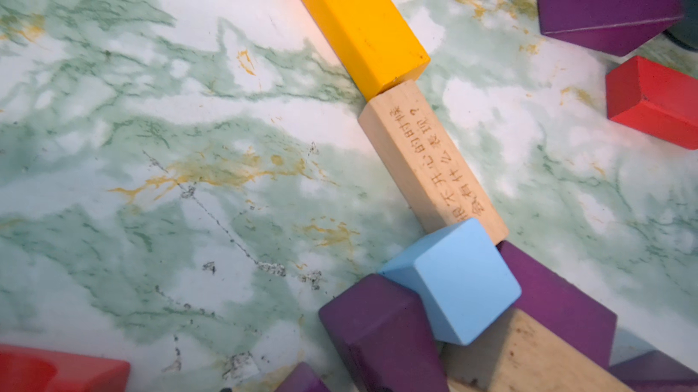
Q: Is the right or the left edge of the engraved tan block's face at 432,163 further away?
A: Right
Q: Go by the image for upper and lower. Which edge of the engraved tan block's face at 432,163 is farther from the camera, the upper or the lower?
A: Upper
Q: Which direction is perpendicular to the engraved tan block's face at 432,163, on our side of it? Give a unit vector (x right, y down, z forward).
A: [0.32, -0.32, -0.89]
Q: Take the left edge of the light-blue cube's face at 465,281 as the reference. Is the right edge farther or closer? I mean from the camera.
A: Farther
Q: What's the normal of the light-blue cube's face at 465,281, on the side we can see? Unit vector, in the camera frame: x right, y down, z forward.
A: [0.30, -0.33, -0.89]
